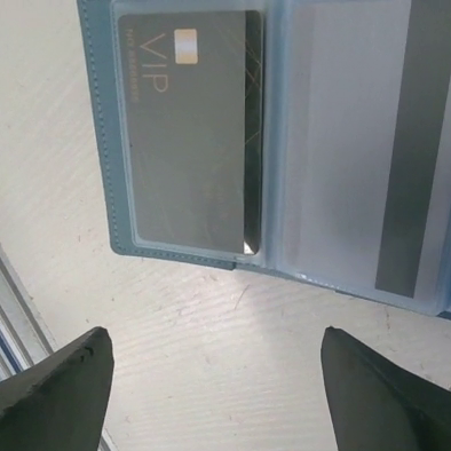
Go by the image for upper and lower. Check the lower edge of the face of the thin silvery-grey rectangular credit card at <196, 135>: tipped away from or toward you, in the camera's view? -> away
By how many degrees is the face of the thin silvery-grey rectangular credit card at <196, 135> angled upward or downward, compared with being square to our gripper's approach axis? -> 22 deg up
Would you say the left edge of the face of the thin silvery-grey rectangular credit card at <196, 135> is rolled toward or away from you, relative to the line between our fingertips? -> away
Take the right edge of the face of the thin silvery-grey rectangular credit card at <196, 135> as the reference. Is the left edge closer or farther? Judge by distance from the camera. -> farther
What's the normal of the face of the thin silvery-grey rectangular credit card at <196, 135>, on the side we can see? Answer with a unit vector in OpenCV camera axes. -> [-0.38, 0.35, -0.86]
